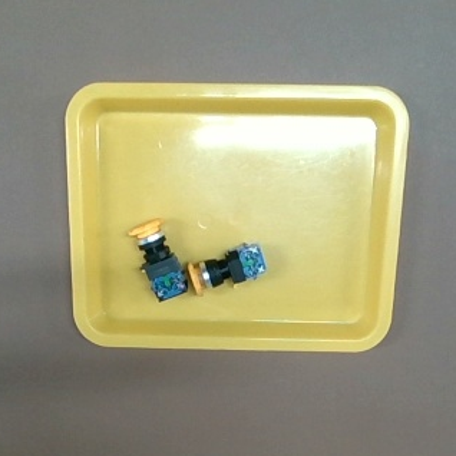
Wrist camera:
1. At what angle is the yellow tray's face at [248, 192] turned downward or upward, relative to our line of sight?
Down by 1°
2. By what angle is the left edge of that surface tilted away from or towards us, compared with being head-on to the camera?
Towards by 2°
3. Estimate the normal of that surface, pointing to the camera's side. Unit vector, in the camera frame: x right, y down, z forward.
(-0.01, 0.08, -1.00)
